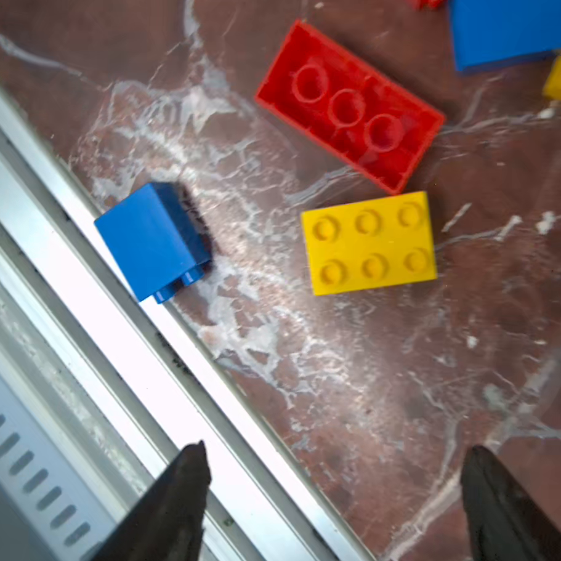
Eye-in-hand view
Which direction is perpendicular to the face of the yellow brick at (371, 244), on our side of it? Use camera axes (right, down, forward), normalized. [-0.23, 0.20, -0.95]
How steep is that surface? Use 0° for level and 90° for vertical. 0°
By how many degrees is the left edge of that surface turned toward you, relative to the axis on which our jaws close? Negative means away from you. -7
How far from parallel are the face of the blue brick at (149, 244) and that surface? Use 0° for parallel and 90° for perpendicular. 1°
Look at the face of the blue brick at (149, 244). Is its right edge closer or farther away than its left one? Closer
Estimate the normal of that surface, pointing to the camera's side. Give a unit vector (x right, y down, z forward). [-0.22, 0.19, -0.96]
